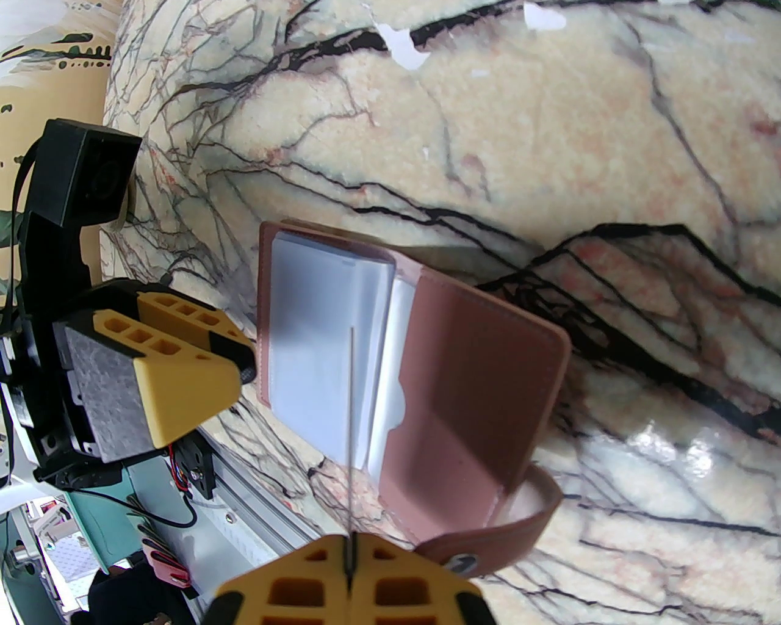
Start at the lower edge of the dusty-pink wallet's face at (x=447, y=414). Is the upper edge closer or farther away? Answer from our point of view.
closer
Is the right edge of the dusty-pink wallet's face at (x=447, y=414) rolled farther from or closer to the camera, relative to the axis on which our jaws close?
closer
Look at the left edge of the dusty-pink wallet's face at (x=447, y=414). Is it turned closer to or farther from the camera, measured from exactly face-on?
farther
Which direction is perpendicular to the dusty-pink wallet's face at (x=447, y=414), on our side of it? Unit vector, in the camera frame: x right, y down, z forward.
(-0.78, 0.07, -0.62)
